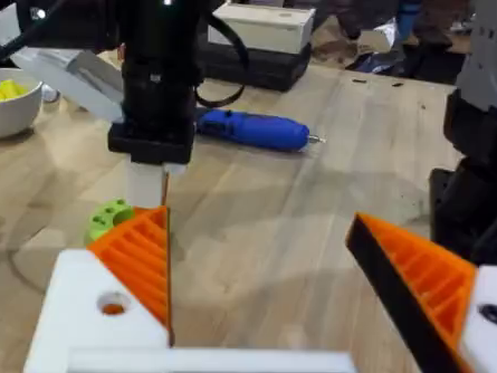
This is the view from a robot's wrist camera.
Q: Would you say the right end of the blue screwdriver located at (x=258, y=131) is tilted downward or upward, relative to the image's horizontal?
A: Downward
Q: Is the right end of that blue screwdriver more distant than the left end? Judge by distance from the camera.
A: No
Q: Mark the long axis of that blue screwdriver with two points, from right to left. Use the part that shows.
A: (x=323, y=143) and (x=197, y=119)
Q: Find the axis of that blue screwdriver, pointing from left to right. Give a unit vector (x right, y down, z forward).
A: x=0.96, y=0.23, z=-0.13
